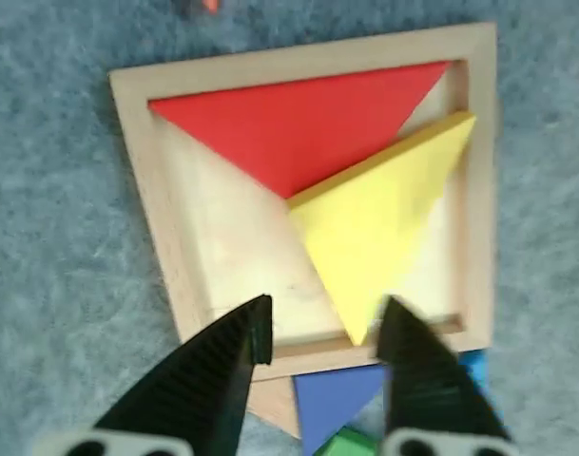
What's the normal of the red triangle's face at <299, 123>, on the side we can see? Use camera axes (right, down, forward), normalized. (0.05, 0.32, -0.95)
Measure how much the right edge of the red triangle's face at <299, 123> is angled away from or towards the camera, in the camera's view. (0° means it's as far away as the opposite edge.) 4 degrees away
